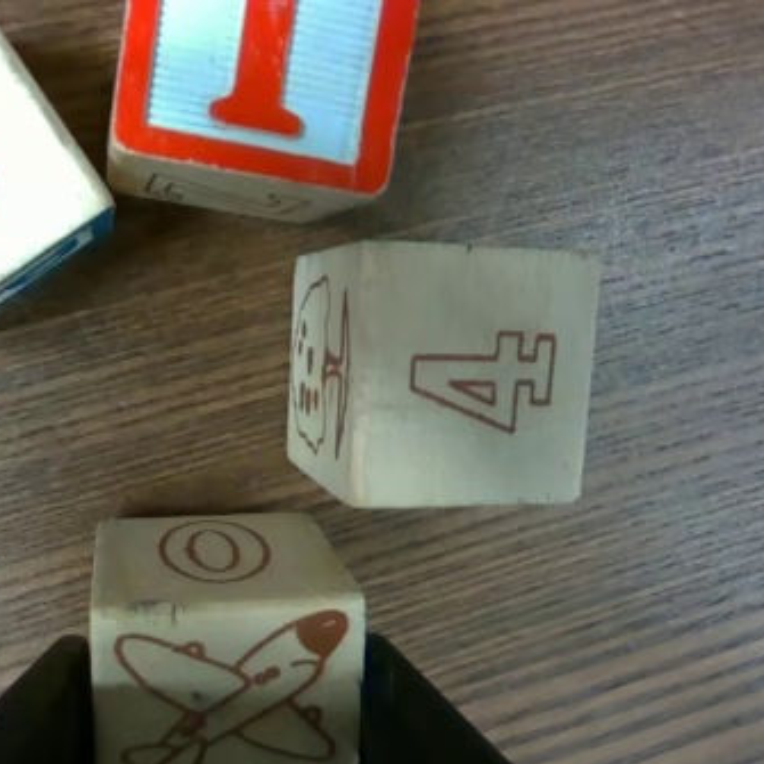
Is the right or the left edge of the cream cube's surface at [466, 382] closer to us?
Left.

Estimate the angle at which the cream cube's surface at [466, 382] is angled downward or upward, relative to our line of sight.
Down by 6°.

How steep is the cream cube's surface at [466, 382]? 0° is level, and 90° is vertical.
2°.

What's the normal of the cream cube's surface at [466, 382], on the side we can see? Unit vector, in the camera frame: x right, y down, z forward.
(0.35, 0.09, -0.93)

